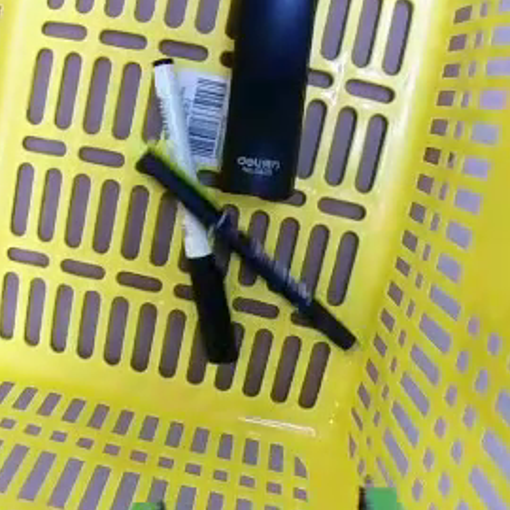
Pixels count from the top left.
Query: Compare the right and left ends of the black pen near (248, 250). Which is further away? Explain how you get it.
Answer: Ends: left (143, 155); right (352, 346)
Axis, right to left (right, down, forward): x=-0.72, y=-0.67, z=-0.18
Result: right
